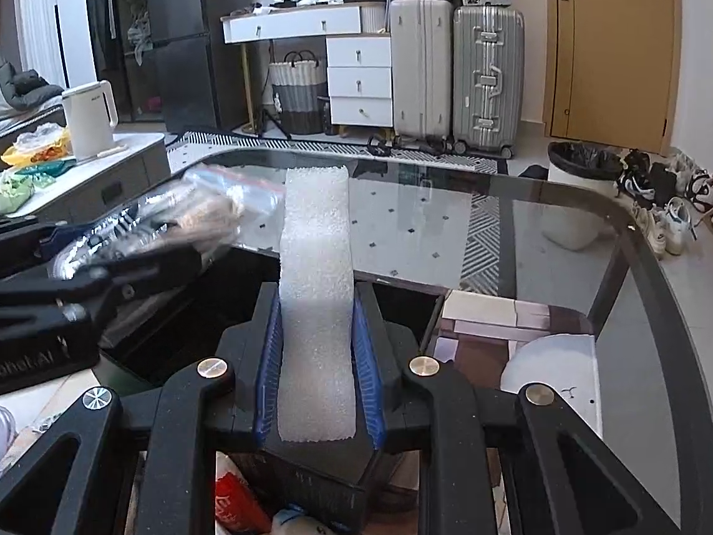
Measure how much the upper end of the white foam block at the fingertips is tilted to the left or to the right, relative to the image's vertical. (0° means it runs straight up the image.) Left by 1°.
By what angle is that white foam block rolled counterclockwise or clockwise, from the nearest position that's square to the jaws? CCW by 1°.
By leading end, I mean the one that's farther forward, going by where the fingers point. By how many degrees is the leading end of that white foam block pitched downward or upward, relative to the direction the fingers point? Up by 50°.
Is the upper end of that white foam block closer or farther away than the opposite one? Farther away.
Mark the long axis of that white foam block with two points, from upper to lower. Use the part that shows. <314, 167> and <319, 441>
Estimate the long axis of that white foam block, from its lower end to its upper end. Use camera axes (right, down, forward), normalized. [-0.05, -0.96, 0.27]
